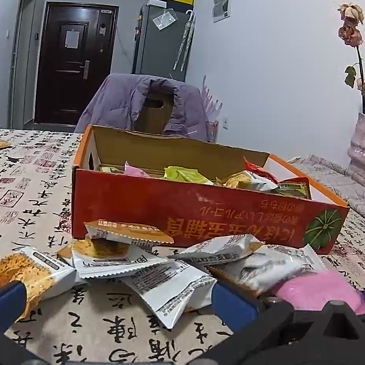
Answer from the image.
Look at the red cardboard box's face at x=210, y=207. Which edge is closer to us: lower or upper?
Upper.
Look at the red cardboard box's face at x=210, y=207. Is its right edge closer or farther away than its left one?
Farther away.
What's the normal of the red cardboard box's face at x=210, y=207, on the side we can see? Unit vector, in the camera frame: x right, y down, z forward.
[0.22, 0.41, -0.88]
